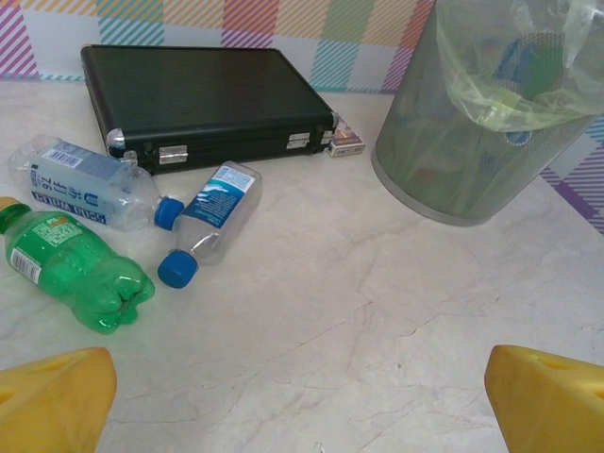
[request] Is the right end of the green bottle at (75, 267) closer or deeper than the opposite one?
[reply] Closer.
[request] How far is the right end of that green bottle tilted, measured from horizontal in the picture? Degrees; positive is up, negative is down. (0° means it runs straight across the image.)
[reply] -39
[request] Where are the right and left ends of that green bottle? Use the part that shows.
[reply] (137, 317) and (5, 209)
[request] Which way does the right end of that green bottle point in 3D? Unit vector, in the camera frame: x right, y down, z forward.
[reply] (0.81, 0.59, -0.09)
